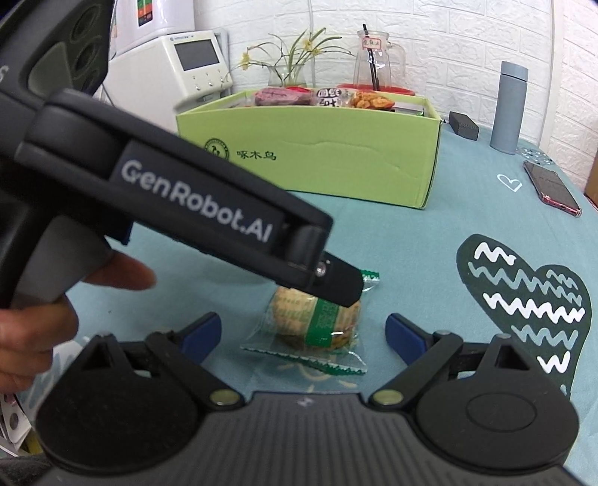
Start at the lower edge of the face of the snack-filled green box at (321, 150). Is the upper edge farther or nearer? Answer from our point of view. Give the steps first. Normal (right, down, forward): x=-0.35, y=0.59, z=-0.72
Result: Nearer.
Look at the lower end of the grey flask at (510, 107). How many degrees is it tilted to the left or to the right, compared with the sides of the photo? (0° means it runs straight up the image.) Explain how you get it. Ends: lower (502, 152); upper (513, 63)
Result: Left by 7°.
